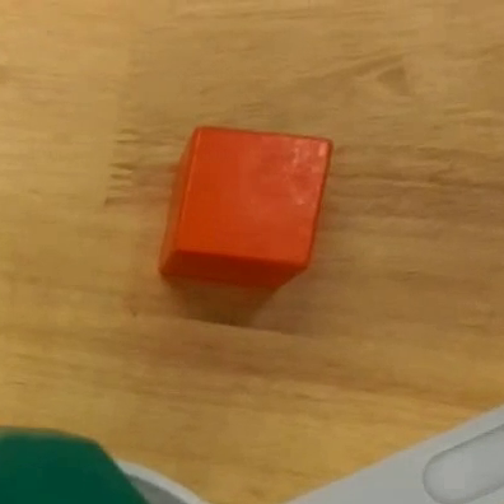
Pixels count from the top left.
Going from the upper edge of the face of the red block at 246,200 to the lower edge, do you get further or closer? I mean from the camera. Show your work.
Normal (right, down, forward): x=0.19, y=-0.23, z=-0.95
Result: Closer
